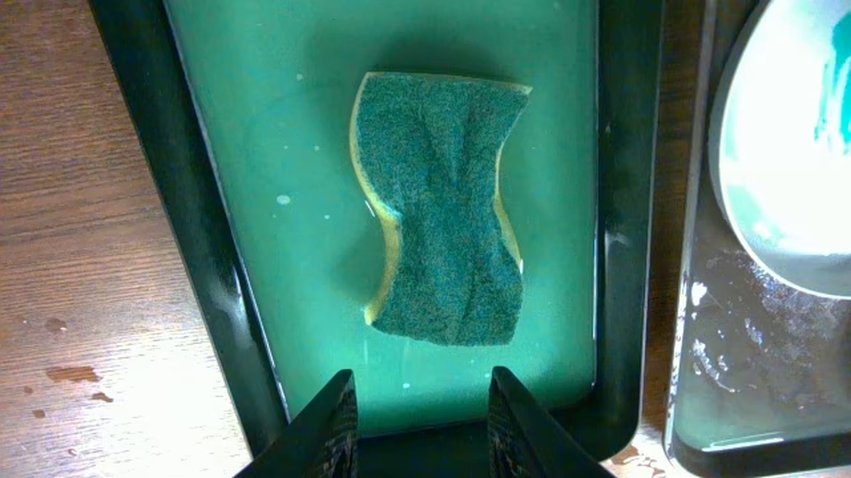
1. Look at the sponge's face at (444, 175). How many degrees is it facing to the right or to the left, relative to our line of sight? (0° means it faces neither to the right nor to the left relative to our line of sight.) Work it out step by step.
Normal (right, down, forward): x=0.05, y=0.37, z=-0.93
Result: Right by 5°.
